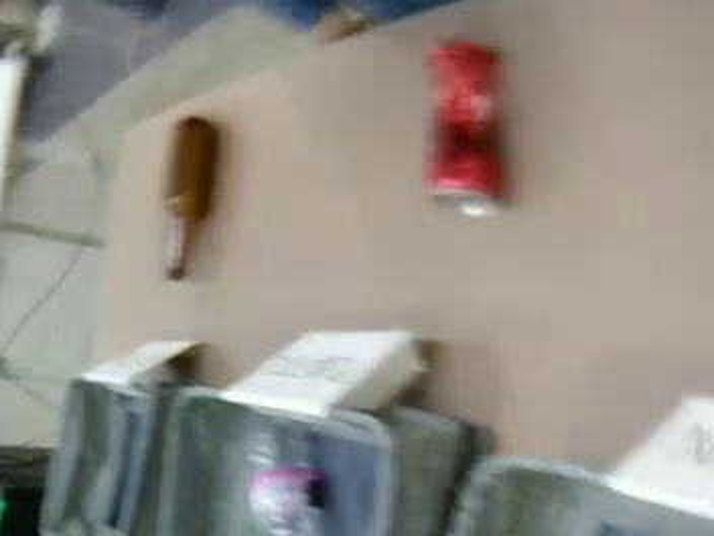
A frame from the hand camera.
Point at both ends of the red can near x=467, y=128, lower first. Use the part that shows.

x=467, y=214 and x=462, y=42

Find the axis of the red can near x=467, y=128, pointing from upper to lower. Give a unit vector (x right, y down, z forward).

(-0.09, 0.95, -0.29)

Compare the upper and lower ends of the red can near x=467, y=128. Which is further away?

upper

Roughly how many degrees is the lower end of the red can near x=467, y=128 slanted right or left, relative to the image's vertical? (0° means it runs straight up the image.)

right by 2°

